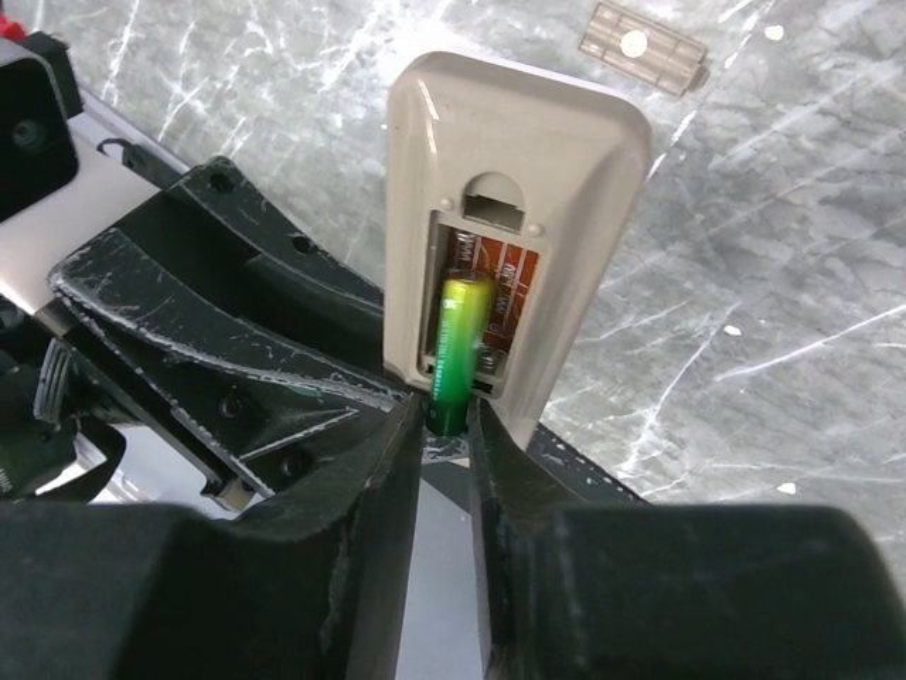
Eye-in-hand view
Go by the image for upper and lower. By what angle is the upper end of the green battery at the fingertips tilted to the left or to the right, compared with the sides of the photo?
11 degrees right
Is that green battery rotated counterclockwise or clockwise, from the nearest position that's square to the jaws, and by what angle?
10 degrees CW
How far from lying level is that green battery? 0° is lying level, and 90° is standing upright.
2 degrees
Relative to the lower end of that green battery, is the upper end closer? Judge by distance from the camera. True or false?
True
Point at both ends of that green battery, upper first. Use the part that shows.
x=471, y=270 and x=440, y=435
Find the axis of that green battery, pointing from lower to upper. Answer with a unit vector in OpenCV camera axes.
x=0.14, y=-0.80, z=-0.59
